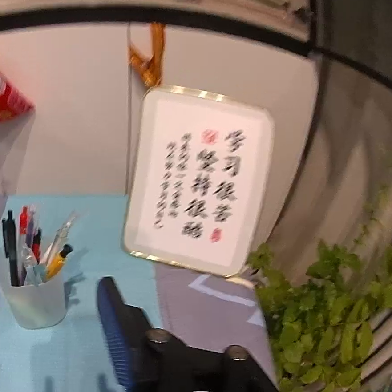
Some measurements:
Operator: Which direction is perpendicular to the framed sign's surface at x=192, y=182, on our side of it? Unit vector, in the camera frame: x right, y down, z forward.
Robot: x=0.06, y=0.15, z=-0.99
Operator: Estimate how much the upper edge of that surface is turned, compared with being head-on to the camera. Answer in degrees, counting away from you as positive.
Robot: -6
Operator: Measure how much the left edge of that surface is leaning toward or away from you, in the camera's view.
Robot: toward by 3 degrees
